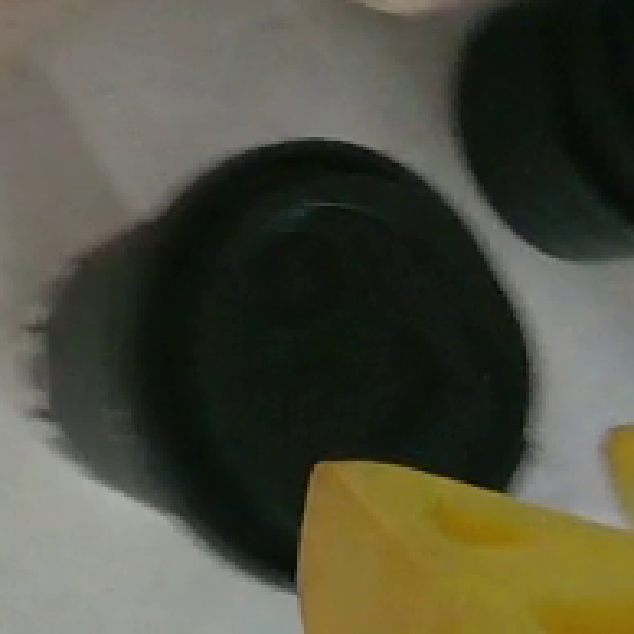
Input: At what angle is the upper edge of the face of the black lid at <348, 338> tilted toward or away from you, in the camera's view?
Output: Away by 4 degrees.
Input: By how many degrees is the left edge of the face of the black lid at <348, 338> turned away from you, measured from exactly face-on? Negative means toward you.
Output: -30
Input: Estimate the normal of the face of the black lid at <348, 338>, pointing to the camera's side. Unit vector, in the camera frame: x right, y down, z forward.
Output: x=0.48, y=-0.08, z=-0.87
